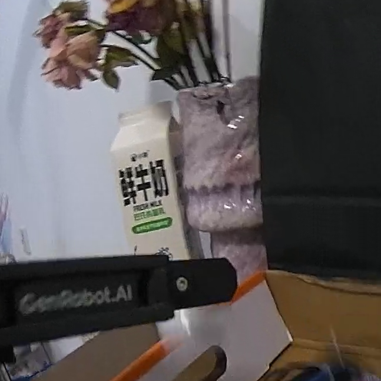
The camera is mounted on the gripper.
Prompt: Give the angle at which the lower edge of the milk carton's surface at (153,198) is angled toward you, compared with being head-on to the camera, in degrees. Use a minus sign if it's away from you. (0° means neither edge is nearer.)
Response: -11

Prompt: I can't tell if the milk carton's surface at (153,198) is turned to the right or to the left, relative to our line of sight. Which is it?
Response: left

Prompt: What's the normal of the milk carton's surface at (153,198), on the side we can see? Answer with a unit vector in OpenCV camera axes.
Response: x=-0.22, y=0.16, z=-0.96

